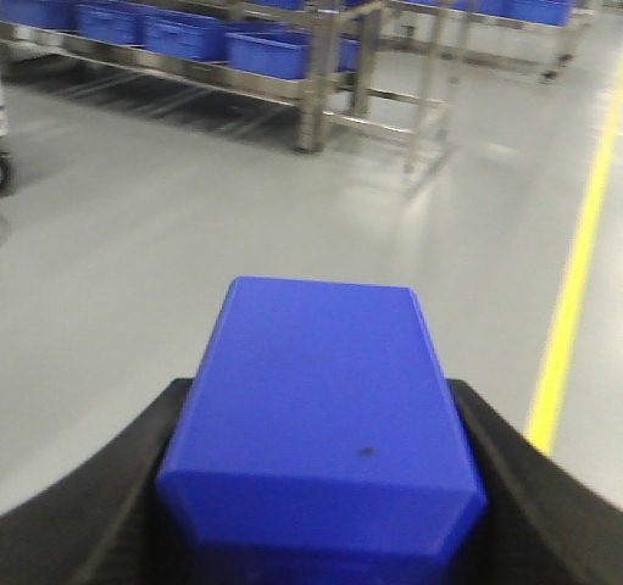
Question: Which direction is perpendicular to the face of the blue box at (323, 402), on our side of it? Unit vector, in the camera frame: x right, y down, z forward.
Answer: (0.07, -0.90, -0.43)

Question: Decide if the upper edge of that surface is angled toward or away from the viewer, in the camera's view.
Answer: away

